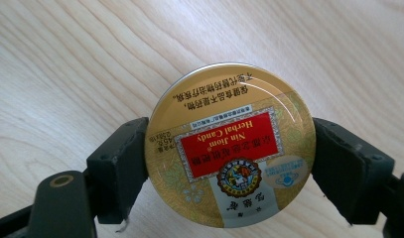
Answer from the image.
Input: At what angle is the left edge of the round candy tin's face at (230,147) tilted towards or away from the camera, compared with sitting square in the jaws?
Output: towards the camera by 3°
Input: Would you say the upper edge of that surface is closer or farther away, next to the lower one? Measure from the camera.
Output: closer
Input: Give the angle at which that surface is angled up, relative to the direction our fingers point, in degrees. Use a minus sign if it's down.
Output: 8
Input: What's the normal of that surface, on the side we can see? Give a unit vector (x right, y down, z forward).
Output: (0.01, 0.18, -0.98)
